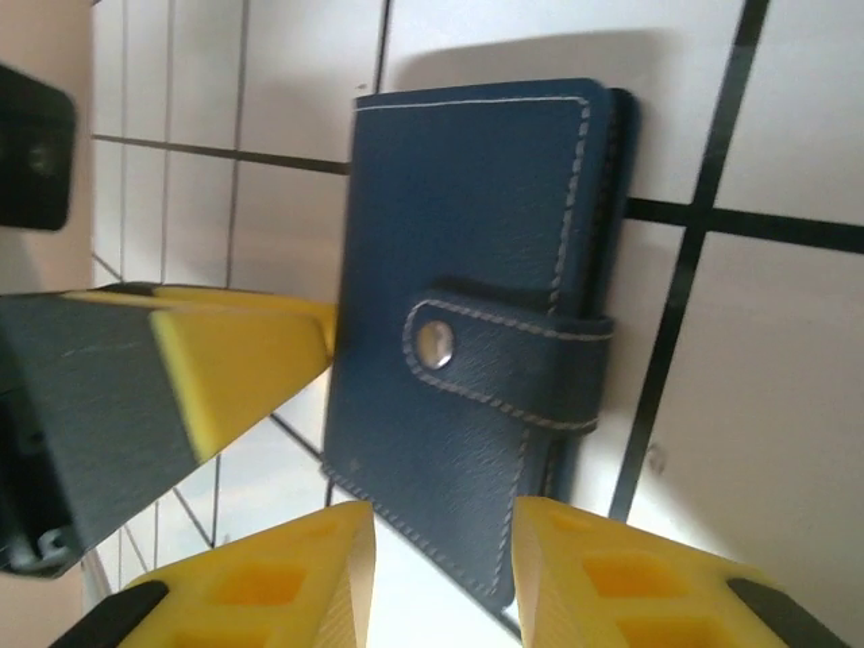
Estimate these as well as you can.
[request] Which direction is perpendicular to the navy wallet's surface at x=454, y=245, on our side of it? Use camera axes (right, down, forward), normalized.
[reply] x=-0.71, y=0.04, z=-0.71
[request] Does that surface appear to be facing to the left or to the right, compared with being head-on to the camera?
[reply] to the left
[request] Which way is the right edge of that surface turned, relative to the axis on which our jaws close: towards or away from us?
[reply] towards us
